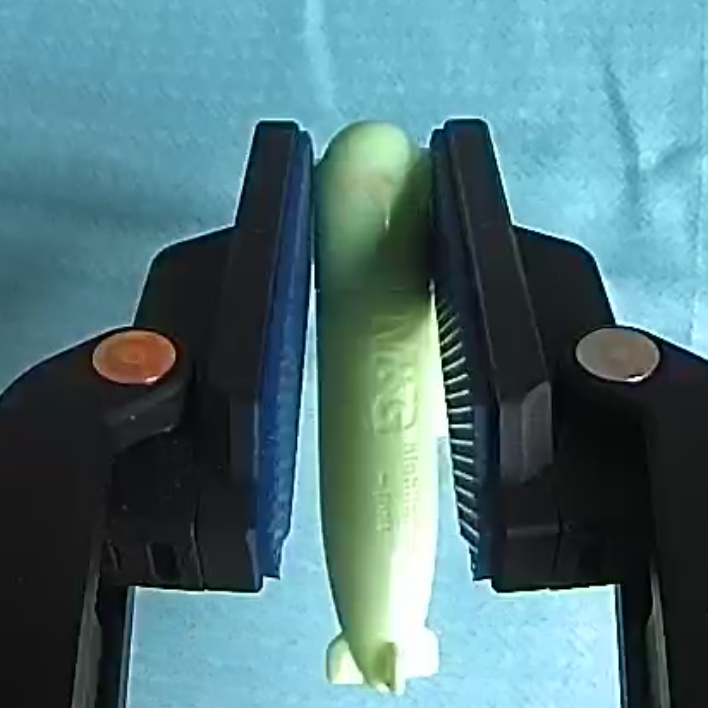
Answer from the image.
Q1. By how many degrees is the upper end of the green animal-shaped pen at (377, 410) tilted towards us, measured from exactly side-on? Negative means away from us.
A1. 8

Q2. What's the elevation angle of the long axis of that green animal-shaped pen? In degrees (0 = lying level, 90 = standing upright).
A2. 14 degrees.

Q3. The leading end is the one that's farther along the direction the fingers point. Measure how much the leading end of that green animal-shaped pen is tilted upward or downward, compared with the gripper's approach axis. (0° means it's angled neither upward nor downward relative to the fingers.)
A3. Up by 53 degrees.

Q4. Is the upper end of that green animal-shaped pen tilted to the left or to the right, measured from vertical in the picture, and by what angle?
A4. Left by 1 degree.

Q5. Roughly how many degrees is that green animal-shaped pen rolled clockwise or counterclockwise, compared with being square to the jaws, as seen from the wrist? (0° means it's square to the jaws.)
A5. CCW by 1 degree.

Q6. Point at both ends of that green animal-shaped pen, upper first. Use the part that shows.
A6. (374, 124) and (380, 692)

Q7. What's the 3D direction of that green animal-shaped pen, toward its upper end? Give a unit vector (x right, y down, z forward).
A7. (-0.01, -1.00, -0.07)

